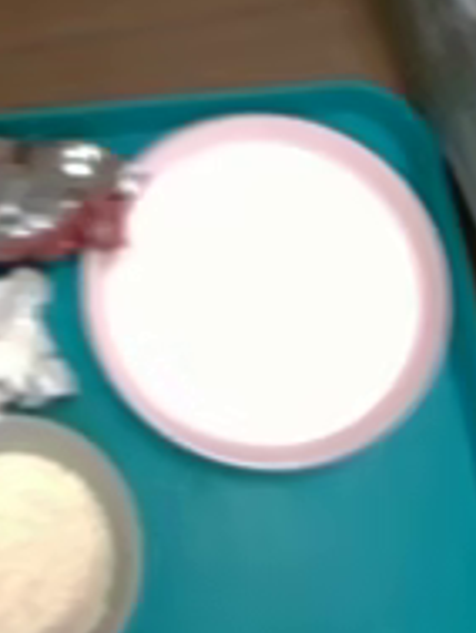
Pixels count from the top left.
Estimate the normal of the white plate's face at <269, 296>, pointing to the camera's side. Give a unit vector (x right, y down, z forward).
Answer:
x=0.07, y=-0.27, z=-0.96
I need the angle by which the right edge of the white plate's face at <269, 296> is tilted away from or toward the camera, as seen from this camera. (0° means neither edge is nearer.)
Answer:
6° away from the camera
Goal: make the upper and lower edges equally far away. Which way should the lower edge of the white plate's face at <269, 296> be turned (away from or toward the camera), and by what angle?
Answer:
Turn it 16° away from the camera
